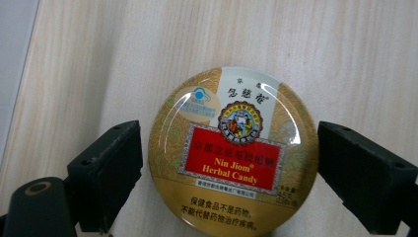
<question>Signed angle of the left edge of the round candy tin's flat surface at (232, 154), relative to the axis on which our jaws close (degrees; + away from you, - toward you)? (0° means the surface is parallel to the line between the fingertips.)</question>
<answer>0</answer>
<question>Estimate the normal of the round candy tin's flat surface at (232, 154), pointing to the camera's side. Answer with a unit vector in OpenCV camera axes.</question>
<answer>x=0.00, y=-0.06, z=-1.00</answer>
